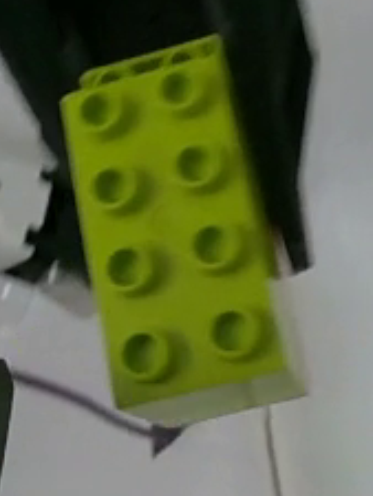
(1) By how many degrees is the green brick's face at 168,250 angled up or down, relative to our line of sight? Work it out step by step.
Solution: Normal (right, down, forward): x=-0.23, y=-0.31, z=-0.92
Result: Up by 18°.
